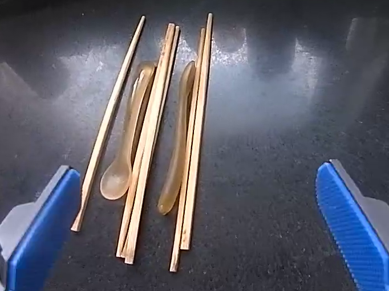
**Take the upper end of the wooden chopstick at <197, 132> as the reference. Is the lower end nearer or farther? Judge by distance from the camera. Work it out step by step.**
Ends: lower <184, 250>; upper <211, 13>
Axis, upper to lower (right, down, forward): x=-0.11, y=0.94, z=-0.32
Result: Nearer

